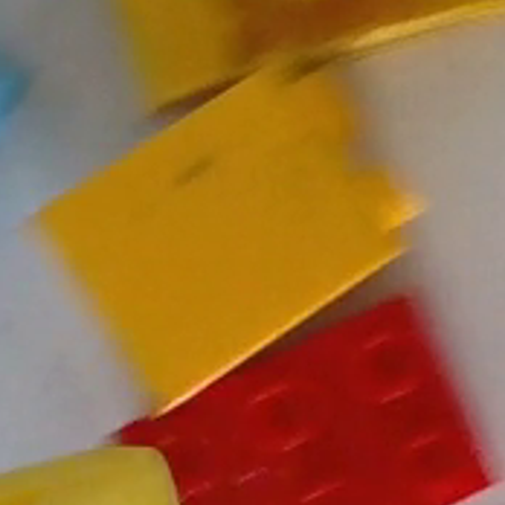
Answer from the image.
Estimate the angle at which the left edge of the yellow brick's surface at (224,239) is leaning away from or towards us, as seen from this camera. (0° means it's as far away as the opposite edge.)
8 degrees away
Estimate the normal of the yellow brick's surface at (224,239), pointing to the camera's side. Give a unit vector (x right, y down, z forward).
(-0.12, 0.03, -0.99)
